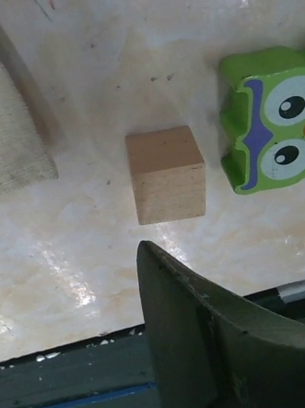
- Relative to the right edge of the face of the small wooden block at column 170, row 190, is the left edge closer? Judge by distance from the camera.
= yes
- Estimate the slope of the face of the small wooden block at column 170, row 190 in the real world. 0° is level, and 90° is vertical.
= 1°
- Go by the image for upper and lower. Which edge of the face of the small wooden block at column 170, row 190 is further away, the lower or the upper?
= lower
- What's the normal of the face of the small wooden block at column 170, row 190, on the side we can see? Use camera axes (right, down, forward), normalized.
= (0.15, 0.64, -0.76)
